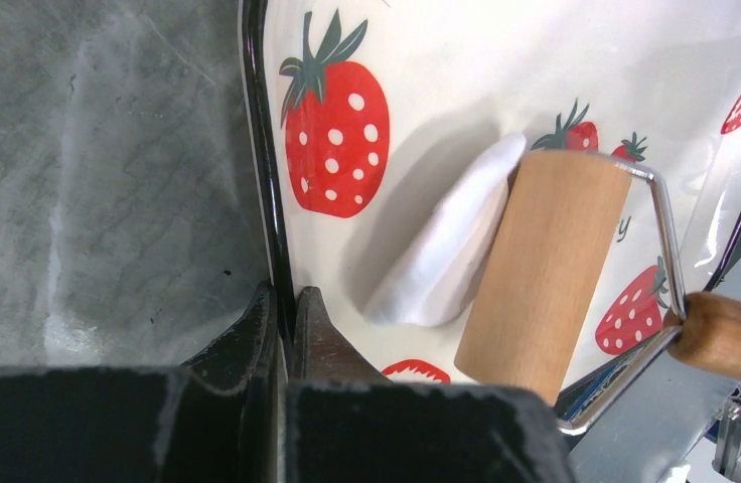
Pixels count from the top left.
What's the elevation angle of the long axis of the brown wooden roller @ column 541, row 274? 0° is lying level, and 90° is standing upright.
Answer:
11 degrees.
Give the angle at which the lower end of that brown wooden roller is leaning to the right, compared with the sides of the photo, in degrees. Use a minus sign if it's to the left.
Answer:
-18
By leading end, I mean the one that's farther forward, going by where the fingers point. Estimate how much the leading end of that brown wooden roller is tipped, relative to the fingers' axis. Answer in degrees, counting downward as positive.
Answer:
-42
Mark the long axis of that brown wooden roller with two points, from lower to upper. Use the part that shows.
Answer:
column 502, row 390 and column 580, row 152
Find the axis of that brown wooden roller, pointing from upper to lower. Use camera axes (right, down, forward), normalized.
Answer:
[-0.29, 0.96, 0.01]
